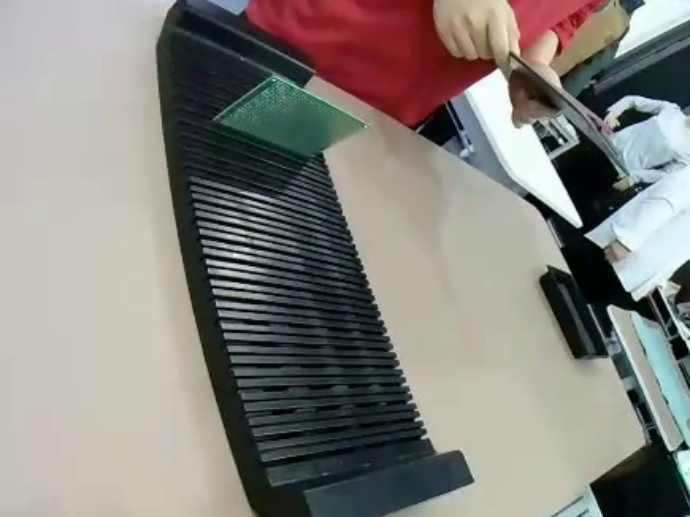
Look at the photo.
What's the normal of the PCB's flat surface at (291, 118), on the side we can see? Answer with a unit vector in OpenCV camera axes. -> [0.18, 0.92, -0.35]
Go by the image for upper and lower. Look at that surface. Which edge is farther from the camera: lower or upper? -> Lower.
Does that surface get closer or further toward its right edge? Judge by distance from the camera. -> Further.
